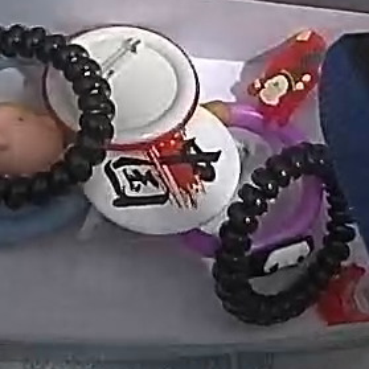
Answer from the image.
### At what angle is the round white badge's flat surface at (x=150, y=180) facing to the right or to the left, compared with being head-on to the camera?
8° to the right

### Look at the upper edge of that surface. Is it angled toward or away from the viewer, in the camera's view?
Away from the viewer

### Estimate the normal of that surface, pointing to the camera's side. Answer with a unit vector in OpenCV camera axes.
(0.16, -0.34, -0.92)

